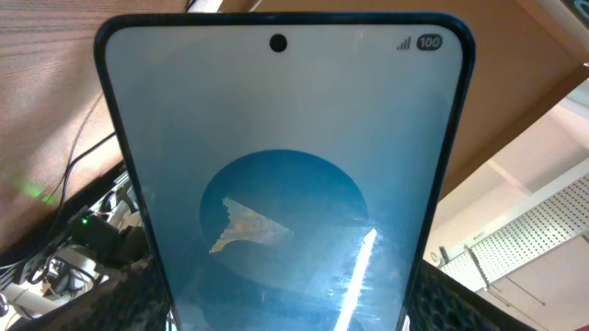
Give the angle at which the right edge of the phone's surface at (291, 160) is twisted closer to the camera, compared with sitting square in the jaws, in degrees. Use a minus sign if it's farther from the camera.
2
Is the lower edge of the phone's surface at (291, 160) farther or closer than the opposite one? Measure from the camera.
Farther
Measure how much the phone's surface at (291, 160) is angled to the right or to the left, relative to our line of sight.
To the left by 3 deg
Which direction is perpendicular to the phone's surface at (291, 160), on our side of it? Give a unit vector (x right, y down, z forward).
[-0.03, 0.43, -0.90]
